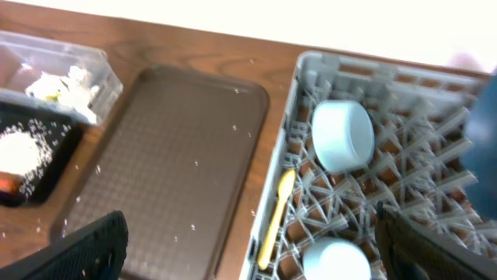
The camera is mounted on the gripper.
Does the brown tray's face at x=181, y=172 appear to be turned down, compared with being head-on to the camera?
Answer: nope
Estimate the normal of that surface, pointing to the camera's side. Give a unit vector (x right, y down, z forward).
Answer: (-0.06, -0.42, -0.91)
